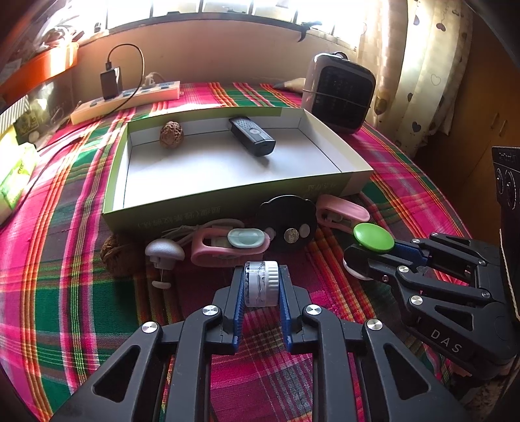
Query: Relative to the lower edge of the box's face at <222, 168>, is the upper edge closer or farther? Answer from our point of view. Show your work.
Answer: Normal (right, down, forward): (0.17, -0.63, -0.76)
Result: Farther
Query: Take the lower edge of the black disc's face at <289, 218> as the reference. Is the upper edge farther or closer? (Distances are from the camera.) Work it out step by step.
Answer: Normal (right, down, forward): (0.27, 0.14, -0.95)
Result: Closer
